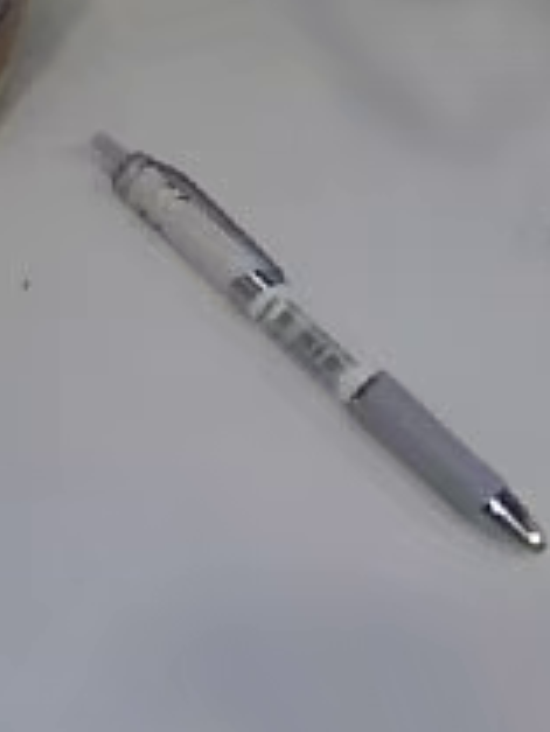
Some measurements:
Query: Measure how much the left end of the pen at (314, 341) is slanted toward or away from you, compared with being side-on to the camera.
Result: 15 deg away
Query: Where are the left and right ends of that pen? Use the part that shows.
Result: (98, 136) and (537, 551)
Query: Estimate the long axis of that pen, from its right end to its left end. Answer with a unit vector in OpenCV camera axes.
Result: [-0.69, -0.68, 0.26]
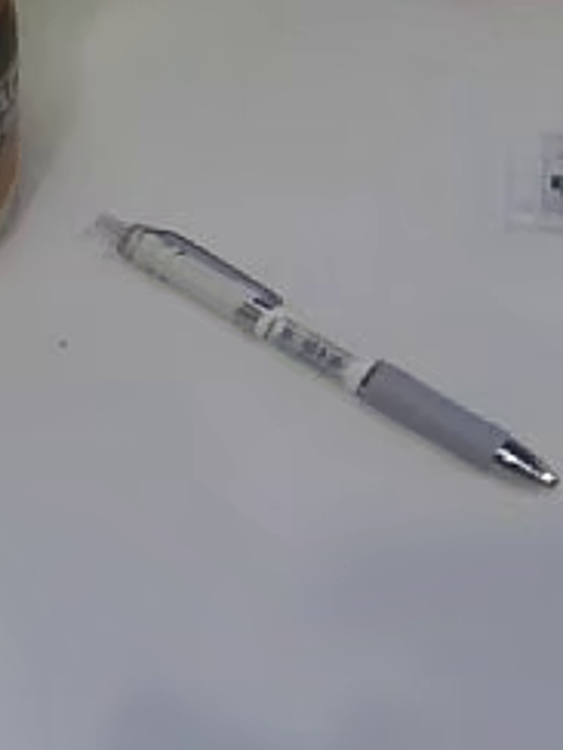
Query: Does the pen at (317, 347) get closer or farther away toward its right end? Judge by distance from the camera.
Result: closer
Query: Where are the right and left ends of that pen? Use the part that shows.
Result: (552, 488) and (102, 216)
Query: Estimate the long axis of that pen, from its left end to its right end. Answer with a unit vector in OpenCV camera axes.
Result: [0.79, 0.54, -0.27]
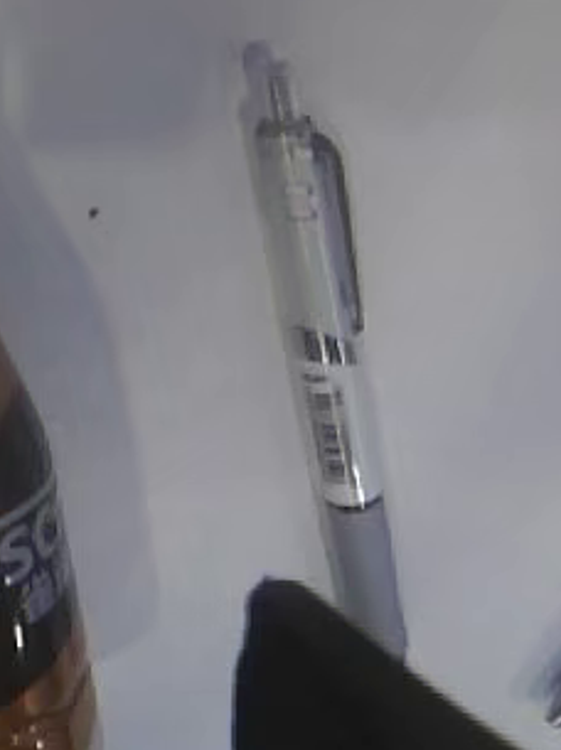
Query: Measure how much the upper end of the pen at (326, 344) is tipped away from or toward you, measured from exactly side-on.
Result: 21 deg toward
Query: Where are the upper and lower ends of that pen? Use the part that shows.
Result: (275, 39) and (381, 656)
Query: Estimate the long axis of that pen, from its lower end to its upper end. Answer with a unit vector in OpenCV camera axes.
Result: [-0.16, -0.92, -0.36]
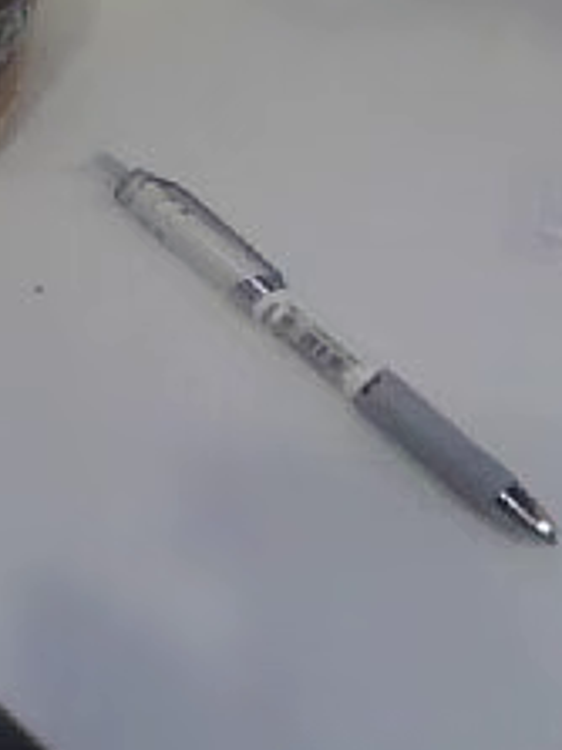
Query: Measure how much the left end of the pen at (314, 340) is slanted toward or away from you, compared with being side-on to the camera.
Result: 12 deg away
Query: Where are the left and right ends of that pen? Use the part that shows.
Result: (100, 155) and (550, 545)
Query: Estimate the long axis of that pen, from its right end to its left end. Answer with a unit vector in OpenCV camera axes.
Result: [-0.70, -0.68, 0.21]
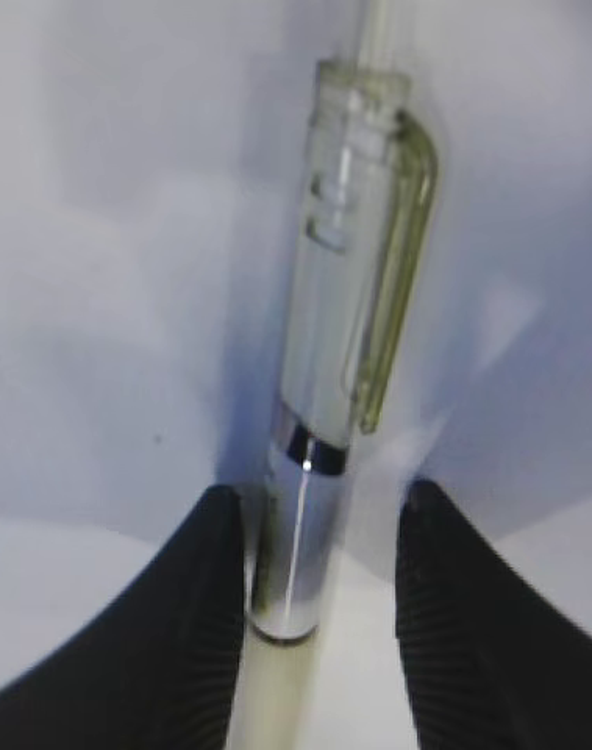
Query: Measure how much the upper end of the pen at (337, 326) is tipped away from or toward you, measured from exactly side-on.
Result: 29 deg toward
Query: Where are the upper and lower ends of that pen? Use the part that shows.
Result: (397, 2) and (278, 642)
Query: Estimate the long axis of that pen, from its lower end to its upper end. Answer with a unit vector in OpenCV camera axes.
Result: [0.14, -0.87, -0.48]
